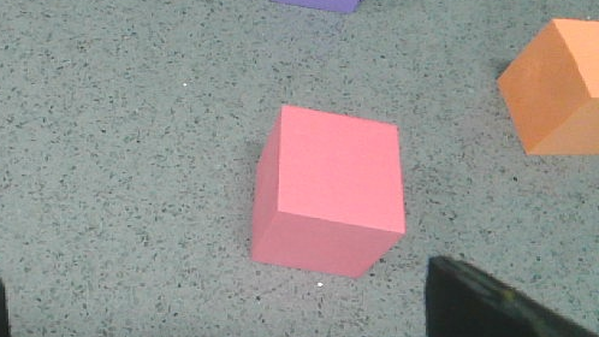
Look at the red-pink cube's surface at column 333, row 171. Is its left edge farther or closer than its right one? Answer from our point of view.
Closer

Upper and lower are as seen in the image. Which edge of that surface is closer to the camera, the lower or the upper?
The lower edge

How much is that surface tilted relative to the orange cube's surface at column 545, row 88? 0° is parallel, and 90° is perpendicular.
89 deg

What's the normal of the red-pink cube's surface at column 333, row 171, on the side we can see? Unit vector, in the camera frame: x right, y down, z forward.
[0.27, -0.49, -0.83]

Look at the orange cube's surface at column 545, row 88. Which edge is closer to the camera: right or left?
The right edge

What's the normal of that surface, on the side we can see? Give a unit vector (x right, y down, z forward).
[-0.95, 0.03, -0.32]

